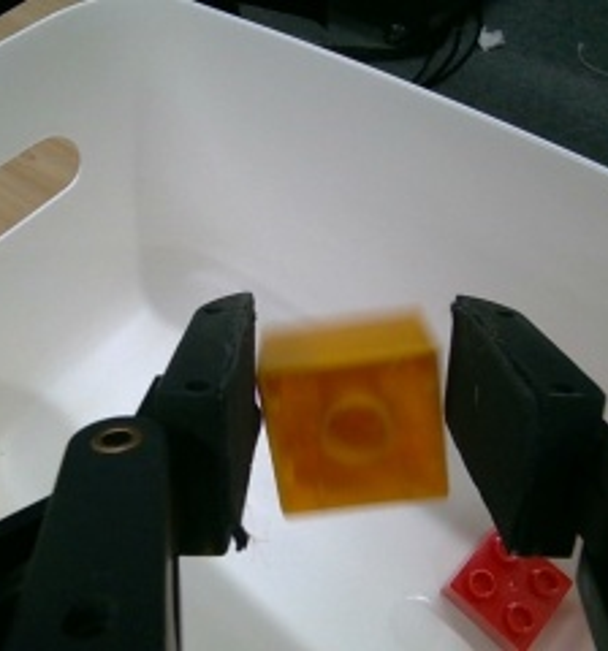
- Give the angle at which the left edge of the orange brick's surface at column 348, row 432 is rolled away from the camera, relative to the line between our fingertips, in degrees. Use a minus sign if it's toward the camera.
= 0
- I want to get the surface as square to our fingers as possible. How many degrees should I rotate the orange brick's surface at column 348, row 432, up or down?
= 0 degrees.
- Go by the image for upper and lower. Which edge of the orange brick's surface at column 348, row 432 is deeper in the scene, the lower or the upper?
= Lower.
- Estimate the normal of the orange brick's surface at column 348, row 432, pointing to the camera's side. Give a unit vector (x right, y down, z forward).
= x=0.00, y=0.31, z=-0.95
